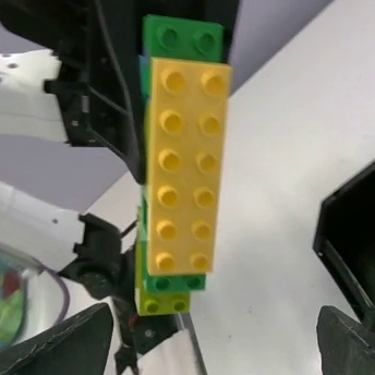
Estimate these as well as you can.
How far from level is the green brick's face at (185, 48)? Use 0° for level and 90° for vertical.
76 deg

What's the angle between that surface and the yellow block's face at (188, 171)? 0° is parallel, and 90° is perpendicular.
12 deg

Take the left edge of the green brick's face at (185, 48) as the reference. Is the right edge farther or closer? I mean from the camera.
farther

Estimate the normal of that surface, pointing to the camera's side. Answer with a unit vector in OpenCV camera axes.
(0.35, 0.08, -0.93)

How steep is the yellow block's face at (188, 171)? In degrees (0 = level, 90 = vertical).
72 deg

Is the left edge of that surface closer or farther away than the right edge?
closer

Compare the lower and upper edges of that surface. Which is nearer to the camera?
upper

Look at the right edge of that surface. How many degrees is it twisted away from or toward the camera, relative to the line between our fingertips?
16 deg away

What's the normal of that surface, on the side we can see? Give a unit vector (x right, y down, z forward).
(0.17, 0.21, -0.96)

